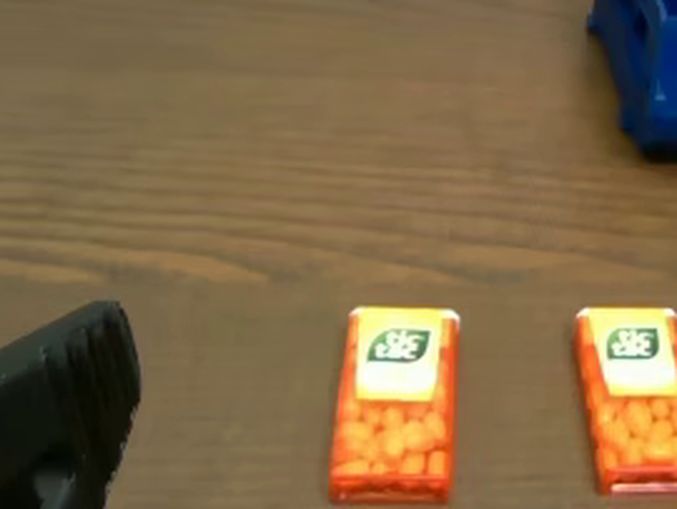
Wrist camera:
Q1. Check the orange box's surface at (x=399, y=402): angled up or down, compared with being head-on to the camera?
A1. up

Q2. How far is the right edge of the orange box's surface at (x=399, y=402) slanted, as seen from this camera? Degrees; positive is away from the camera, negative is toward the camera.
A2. -1

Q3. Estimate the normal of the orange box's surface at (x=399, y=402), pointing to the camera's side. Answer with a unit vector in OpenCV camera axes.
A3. [-0.05, -0.67, -0.74]

